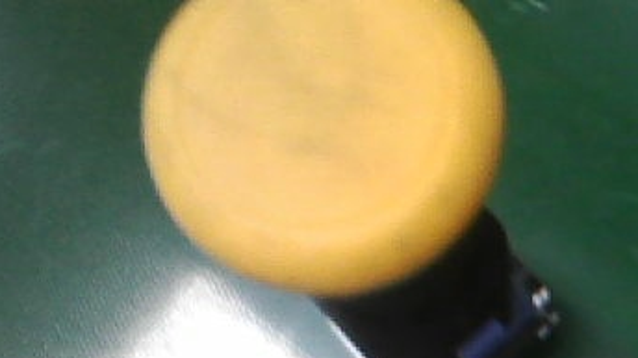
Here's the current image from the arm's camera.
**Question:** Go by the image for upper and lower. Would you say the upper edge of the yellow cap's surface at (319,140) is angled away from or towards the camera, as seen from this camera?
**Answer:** away from the camera

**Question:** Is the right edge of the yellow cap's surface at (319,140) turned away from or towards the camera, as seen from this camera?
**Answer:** towards the camera

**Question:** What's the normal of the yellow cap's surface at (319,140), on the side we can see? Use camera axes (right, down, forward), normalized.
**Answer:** (-0.22, -0.34, -0.91)

